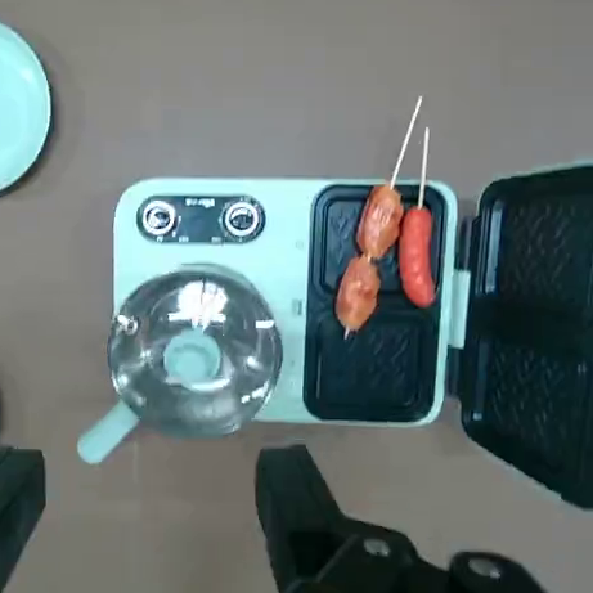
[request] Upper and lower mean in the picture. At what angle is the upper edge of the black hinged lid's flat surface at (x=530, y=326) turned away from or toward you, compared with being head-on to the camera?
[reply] Toward by 2°.
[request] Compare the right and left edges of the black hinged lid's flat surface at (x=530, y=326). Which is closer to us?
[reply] Right.
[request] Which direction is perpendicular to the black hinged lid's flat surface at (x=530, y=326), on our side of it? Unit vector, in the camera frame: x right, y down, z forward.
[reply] x=-0.95, y=0.00, z=-0.31
